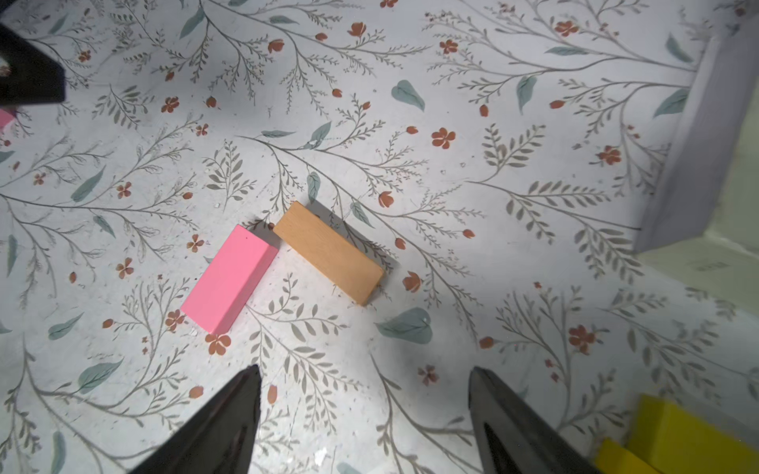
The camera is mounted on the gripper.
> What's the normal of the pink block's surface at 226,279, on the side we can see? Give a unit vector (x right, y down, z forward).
[-0.07, -0.28, -0.96]
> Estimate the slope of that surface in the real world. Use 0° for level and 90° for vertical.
0°
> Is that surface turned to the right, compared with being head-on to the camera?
Nope
